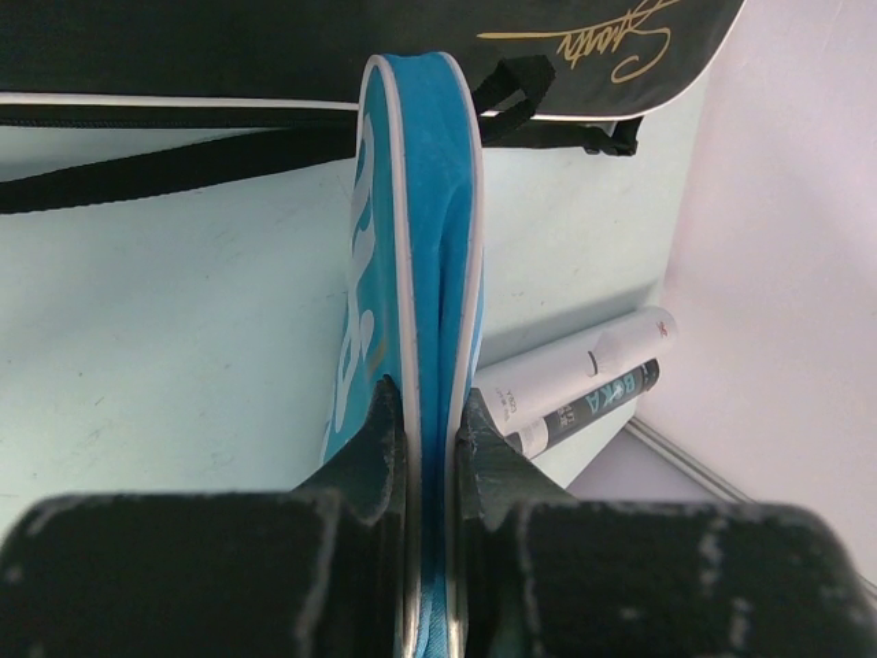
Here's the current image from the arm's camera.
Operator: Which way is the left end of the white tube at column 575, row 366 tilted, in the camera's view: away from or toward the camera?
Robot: toward the camera
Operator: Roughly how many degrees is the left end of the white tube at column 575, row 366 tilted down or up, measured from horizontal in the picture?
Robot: down by 26 degrees
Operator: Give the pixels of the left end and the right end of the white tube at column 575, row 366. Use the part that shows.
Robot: column 484, row 410 and column 673, row 319
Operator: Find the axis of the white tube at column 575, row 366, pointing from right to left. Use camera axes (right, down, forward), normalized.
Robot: (-0.71, 0.21, -0.67)
